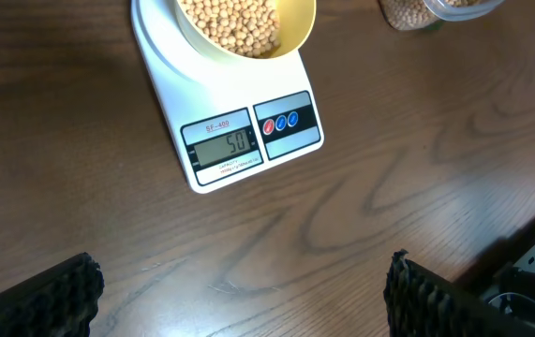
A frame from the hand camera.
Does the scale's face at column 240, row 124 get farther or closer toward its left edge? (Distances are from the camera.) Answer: closer
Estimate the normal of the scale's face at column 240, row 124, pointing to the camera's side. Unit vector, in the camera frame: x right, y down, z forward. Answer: (0.48, -0.01, -0.88)
